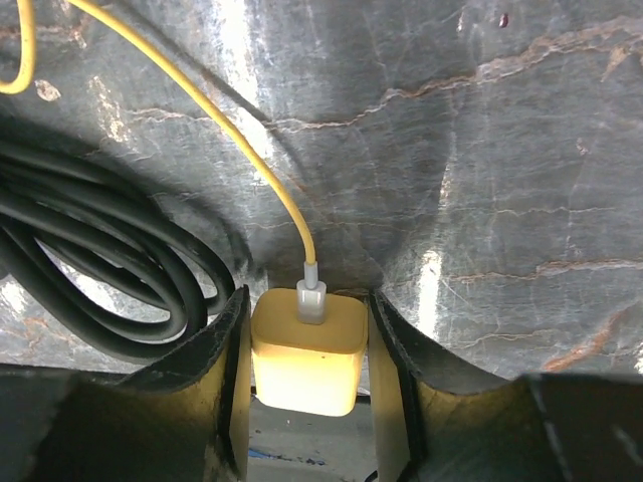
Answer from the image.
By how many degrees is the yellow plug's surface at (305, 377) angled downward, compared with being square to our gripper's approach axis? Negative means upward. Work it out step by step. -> Normal (right, down, forward): x=-0.13, y=0.55, z=-0.82
Fingers: x=-0.01, y=-0.76, z=0.65
Result: -15
